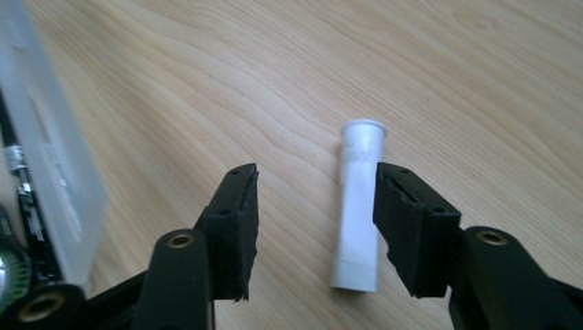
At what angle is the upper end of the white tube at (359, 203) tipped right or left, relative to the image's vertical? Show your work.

Ends: upper (365, 120); lower (352, 290)
Result: right by 4°

